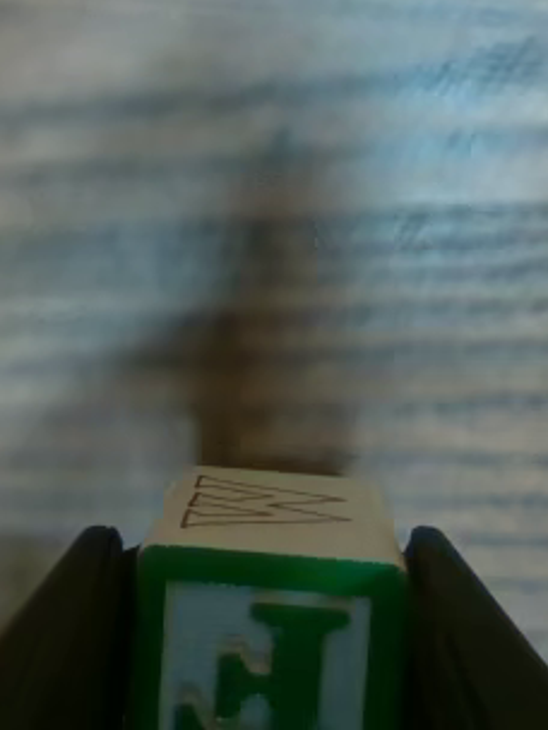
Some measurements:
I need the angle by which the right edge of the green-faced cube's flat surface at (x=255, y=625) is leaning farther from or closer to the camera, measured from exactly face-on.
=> Closer by 4 degrees
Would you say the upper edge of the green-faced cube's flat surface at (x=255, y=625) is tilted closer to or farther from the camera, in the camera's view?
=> Closer
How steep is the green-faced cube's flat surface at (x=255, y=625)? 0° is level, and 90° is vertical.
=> 4 degrees
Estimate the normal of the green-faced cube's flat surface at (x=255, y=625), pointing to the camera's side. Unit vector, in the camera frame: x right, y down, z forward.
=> (-0.04, 0.12, -0.99)
